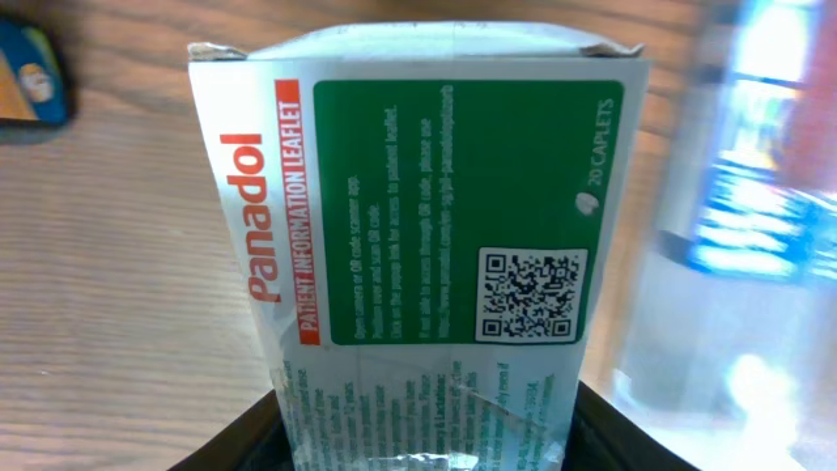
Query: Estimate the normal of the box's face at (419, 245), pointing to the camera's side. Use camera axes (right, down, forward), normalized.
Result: x=-0.06, y=0.37, z=-0.93
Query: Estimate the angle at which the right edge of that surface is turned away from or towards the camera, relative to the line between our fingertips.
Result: towards the camera by 3 degrees
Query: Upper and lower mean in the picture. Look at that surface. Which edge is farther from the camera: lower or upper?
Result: the lower edge
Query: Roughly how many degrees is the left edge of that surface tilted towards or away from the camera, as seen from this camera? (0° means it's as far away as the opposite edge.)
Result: away from the camera by 4 degrees
